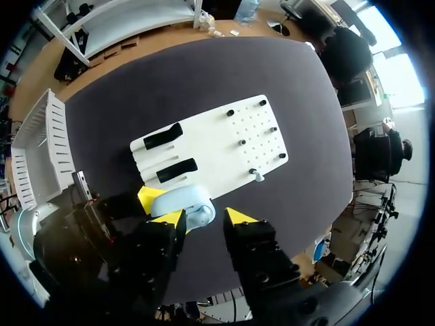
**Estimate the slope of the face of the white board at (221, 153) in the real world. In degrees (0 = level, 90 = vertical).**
1 degree

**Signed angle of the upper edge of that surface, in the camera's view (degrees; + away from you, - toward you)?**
0

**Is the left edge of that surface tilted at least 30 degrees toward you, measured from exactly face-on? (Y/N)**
N

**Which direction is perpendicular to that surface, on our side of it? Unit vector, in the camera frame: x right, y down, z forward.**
(0.22, 0.06, -0.97)

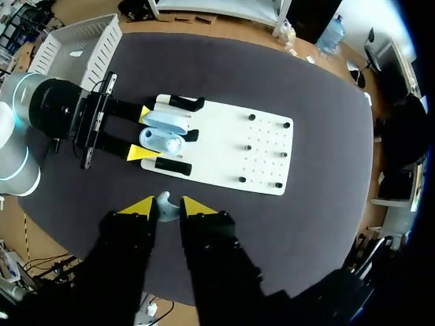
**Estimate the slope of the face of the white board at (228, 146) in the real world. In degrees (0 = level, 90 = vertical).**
1 degree

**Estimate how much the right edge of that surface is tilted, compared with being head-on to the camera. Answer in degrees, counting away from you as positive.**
9

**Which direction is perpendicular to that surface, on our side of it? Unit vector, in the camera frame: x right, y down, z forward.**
(0.08, -0.01, -1.00)

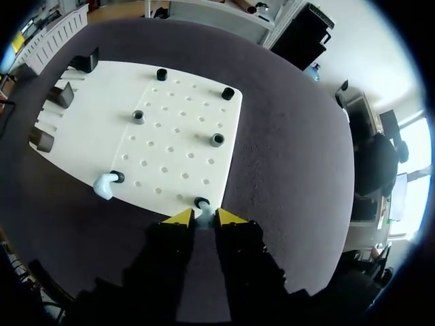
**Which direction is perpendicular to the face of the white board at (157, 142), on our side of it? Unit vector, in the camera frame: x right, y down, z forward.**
(0.29, -0.16, -0.94)

